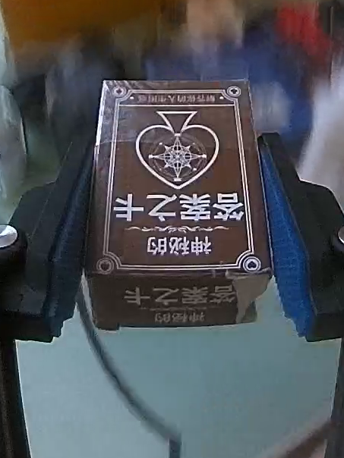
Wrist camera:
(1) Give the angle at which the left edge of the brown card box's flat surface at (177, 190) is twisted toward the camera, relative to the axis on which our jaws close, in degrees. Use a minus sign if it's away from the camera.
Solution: 2
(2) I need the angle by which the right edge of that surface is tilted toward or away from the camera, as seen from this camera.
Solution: Away by 3 degrees
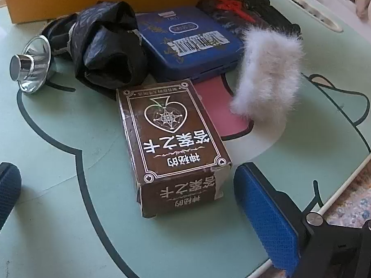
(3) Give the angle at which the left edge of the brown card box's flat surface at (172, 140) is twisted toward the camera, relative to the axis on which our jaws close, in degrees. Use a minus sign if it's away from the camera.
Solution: -5
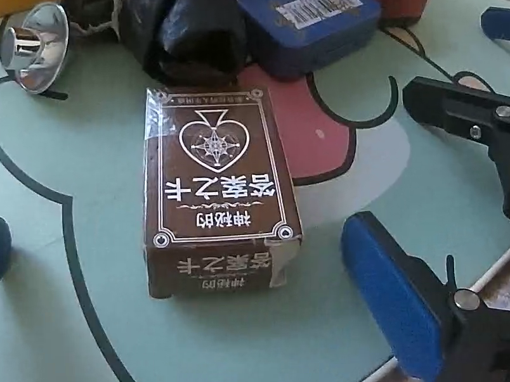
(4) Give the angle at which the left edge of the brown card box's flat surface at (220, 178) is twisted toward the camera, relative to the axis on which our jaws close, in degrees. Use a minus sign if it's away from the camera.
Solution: -1
